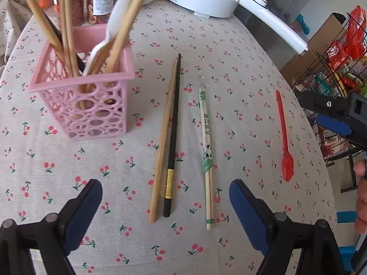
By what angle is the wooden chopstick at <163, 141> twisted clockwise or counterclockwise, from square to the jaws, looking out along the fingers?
clockwise by 11 deg

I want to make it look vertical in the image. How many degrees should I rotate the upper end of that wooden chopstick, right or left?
turn it left by 9 deg

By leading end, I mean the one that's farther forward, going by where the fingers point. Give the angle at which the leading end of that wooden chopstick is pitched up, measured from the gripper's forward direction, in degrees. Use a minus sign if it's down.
48

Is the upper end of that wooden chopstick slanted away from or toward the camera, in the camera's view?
away

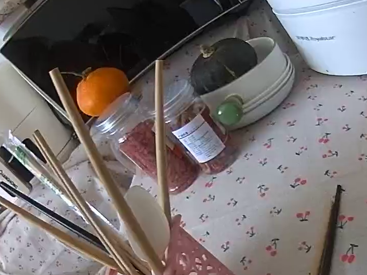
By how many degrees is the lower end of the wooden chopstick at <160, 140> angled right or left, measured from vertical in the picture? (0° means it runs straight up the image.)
right by 3 deg

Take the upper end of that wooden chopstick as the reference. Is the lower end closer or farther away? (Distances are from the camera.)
farther away

